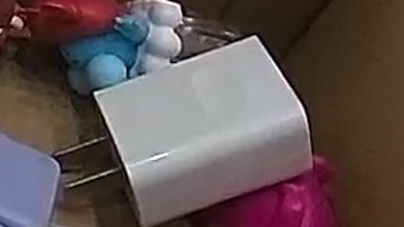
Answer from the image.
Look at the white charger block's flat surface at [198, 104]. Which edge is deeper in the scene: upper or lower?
Upper.
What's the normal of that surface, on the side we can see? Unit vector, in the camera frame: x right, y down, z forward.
x=-0.02, y=-0.63, z=-0.78
